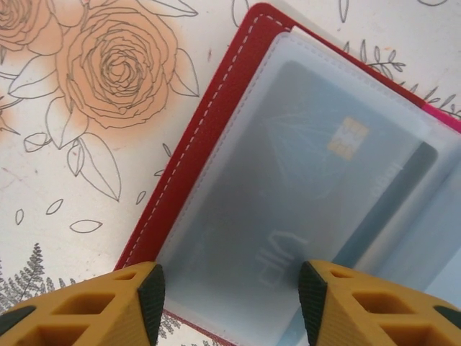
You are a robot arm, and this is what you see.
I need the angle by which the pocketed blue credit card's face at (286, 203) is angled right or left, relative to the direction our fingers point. Left by 4 degrees.
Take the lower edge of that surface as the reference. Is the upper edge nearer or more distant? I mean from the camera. Nearer.
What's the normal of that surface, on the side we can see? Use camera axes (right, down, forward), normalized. (-0.07, 0.20, -0.98)
